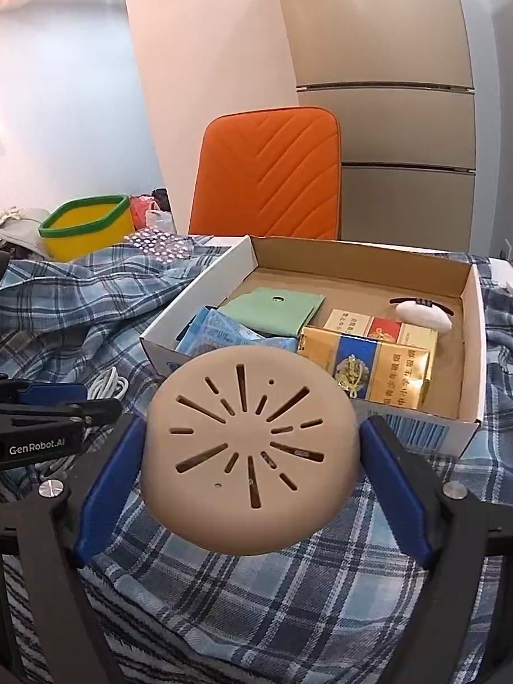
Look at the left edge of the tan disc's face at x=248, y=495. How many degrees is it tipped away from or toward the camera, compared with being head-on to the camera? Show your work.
Normal (right, down, forward): (-0.01, -0.62, -0.78)
Result: 2 deg away from the camera.
